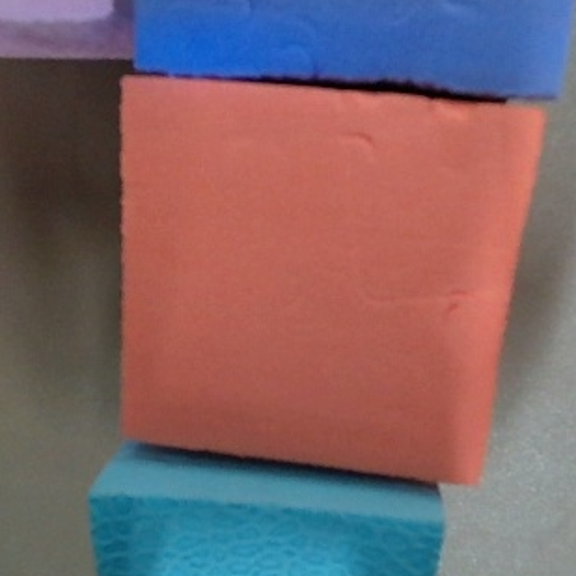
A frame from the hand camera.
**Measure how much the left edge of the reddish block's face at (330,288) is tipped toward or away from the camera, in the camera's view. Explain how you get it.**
Normal (right, down, forward): x=-0.16, y=0.22, z=-0.96
Result: 6° away

